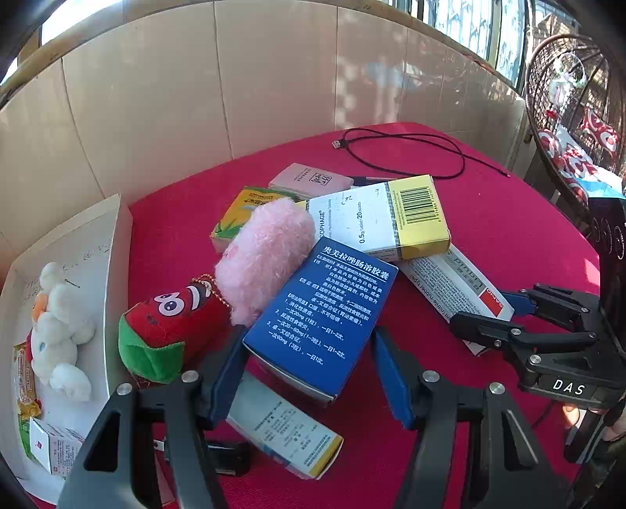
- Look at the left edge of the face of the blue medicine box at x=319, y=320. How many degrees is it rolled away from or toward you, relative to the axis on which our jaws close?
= 1 degree away
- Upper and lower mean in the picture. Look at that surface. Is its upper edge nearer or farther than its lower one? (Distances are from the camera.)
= Farther
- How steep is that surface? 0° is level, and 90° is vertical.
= 2 degrees
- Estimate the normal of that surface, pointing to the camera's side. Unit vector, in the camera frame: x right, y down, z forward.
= x=0.01, y=-0.63, z=-0.78
